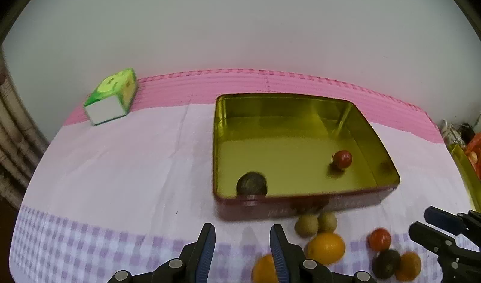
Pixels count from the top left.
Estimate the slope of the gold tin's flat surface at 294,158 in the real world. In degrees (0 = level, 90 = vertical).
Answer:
1°
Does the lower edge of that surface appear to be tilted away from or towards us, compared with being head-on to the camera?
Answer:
towards
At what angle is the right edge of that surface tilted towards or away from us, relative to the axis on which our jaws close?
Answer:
0°
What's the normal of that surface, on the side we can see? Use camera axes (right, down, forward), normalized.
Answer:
(0.00, -0.71, -0.71)
